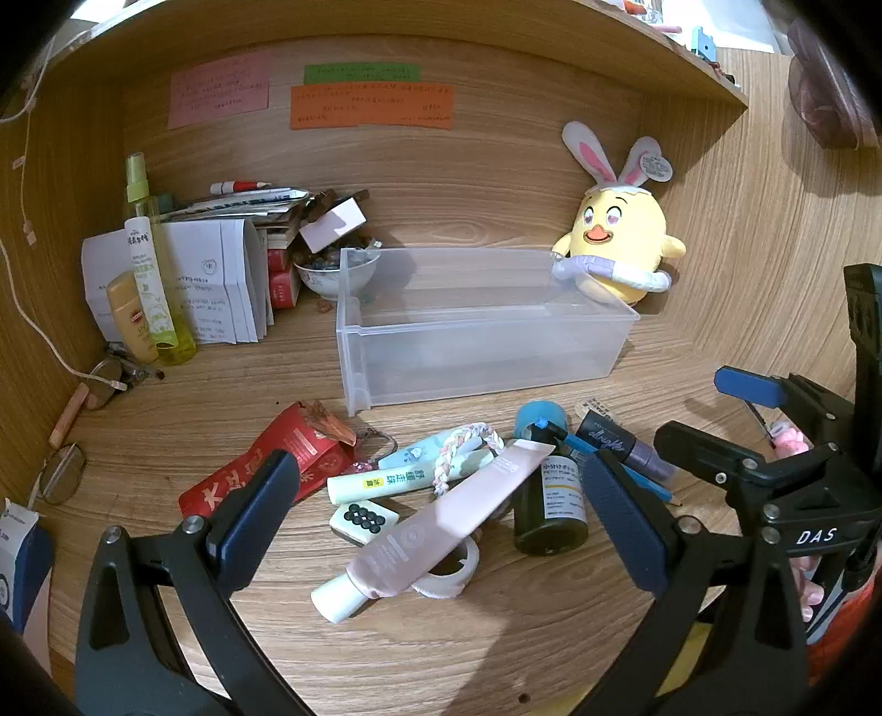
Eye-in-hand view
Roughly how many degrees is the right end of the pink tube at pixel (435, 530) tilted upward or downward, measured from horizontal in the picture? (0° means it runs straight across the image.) 37° upward
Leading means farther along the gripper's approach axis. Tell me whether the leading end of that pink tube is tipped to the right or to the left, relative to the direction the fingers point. To the right
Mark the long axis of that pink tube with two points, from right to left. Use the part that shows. (544, 437) and (317, 609)
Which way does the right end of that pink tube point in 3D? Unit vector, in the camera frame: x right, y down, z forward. [0.77, -0.52, 0.36]
